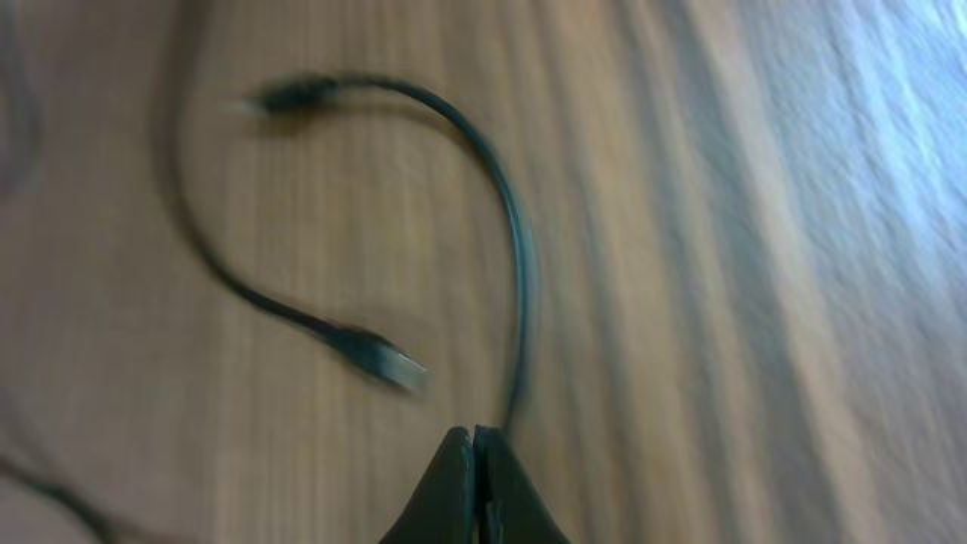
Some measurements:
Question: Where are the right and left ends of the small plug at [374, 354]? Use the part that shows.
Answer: [424, 381] and [323, 327]

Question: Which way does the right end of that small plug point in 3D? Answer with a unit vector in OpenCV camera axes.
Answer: x=0.84, y=0.33, z=-0.43

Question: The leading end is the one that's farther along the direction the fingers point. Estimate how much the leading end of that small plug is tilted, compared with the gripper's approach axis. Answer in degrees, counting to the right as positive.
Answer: -58

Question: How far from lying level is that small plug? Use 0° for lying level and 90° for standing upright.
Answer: 0°

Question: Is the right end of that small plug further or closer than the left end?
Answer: closer

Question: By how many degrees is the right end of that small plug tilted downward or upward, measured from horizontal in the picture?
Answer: 28° downward

